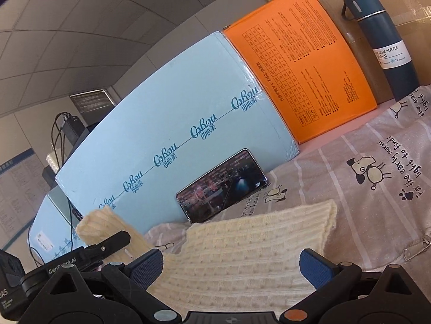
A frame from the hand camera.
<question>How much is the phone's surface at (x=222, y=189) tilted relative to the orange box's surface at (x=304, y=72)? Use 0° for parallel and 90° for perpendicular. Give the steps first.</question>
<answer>Normal (right, down, forward): [-0.28, -0.14, -0.95]
Other normal: [-0.31, 0.41, -0.86]
Result: 32°</answer>
